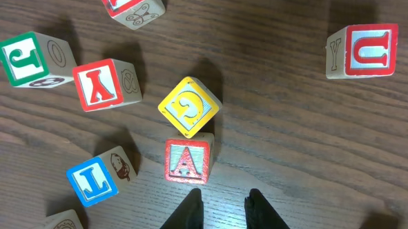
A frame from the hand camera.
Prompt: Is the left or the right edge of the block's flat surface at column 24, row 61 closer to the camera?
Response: The right edge.

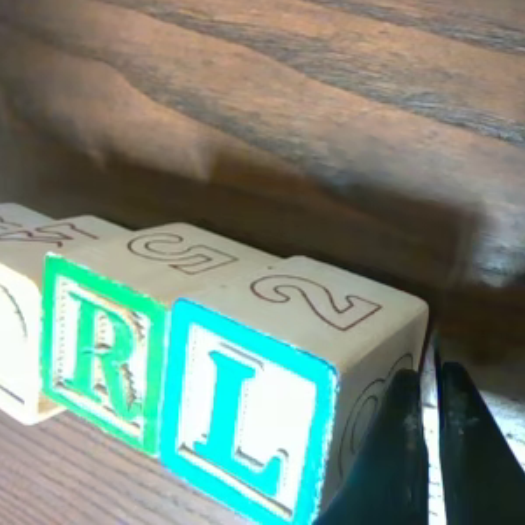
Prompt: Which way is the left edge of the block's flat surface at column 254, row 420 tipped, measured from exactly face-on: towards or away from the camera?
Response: Away from the camera.

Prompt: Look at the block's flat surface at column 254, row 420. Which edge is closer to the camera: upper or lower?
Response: The upper edge.

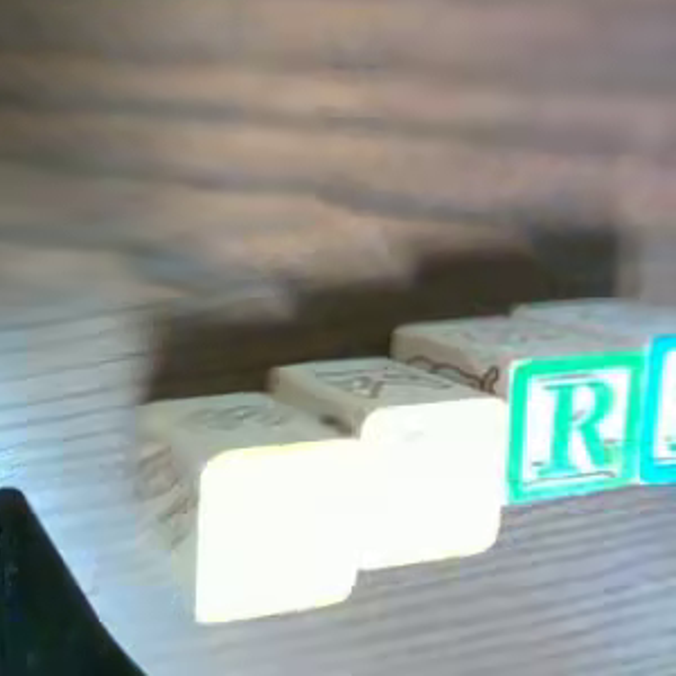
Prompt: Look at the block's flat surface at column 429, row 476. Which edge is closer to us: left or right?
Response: The left edge.

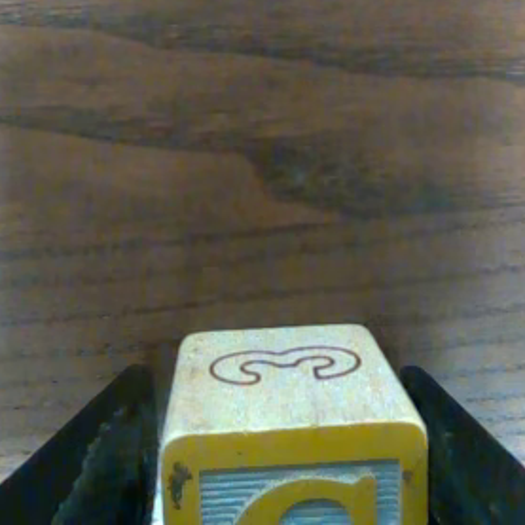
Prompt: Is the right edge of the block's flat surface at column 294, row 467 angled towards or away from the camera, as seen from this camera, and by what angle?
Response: Away from the camera by 8°.

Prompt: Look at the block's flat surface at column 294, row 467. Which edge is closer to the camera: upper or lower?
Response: The upper edge.

